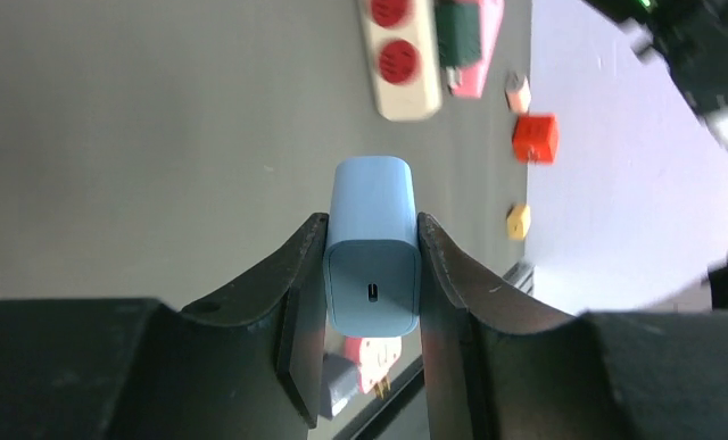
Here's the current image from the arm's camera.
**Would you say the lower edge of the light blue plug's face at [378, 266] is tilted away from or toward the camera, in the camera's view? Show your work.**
Normal (right, down, forward): [-0.02, 0.60, -0.80]
Result: away

